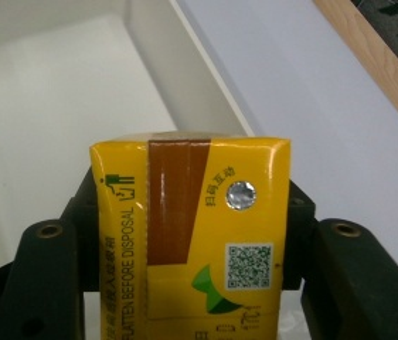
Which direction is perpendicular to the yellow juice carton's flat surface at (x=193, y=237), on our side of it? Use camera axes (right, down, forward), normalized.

[0.12, 0.10, -0.99]

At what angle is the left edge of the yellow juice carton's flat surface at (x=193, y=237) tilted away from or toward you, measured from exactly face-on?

Toward by 6 degrees

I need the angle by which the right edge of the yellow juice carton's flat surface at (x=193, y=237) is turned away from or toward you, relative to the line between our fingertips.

0 degrees

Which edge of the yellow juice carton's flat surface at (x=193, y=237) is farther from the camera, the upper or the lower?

Lower

